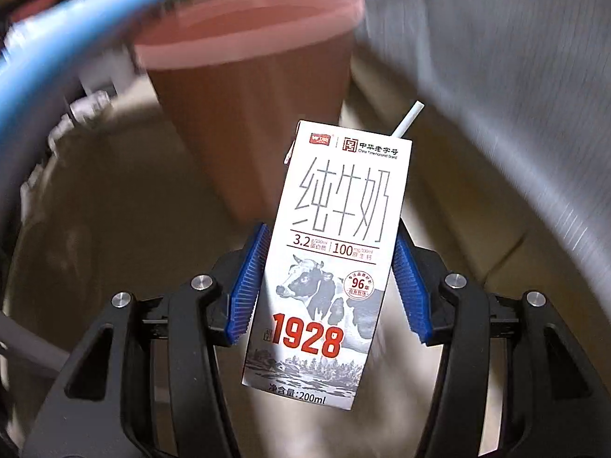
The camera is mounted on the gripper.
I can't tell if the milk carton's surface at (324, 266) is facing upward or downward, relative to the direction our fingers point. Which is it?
upward
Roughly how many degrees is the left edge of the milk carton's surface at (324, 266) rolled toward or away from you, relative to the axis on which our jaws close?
away from me by 4 degrees
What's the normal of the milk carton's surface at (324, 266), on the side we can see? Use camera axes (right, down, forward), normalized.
[-0.15, -0.14, -0.98]
